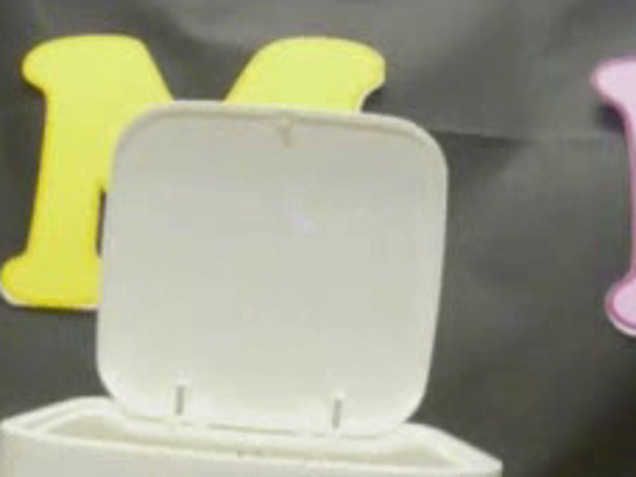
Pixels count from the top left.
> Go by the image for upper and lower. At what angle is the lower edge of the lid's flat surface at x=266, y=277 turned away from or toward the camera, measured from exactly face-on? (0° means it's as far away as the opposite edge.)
2 degrees toward
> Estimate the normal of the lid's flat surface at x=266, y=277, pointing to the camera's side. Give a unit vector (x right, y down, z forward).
(0.03, -0.09, -1.00)
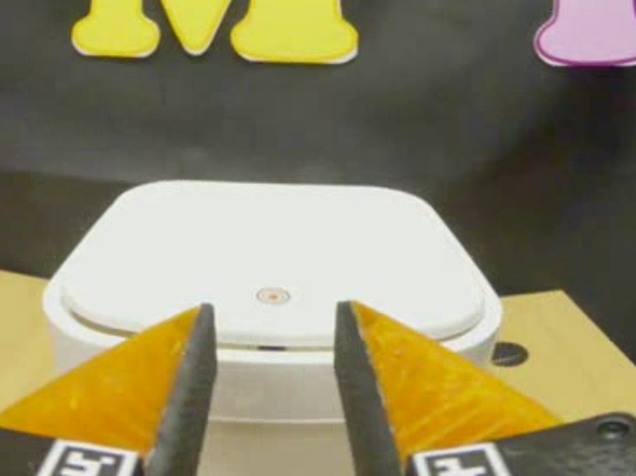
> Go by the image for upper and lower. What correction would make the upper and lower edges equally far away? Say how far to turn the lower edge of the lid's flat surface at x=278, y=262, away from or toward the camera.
turn it 59 degrees away from the camera
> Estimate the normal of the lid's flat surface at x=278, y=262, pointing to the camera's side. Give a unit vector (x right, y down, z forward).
(0.05, -0.89, -0.46)
